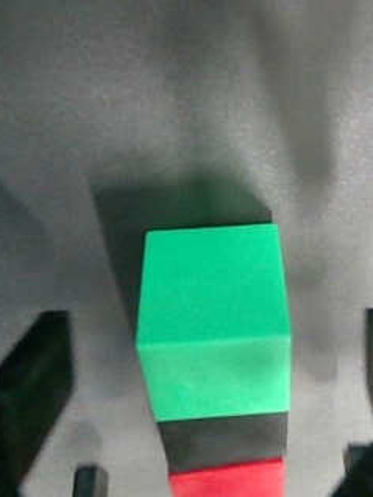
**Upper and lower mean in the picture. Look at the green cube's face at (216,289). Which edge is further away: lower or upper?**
The upper edge.

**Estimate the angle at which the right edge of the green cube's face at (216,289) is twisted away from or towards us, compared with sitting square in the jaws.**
Away from us by 1 deg.

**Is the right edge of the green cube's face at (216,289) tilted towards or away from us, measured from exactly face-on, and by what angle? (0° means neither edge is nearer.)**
Towards us by 3 deg.

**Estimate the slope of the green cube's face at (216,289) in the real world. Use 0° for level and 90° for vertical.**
87 deg.

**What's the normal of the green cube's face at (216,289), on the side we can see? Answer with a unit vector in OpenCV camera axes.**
x=-0.07, y=-0.69, z=-0.72

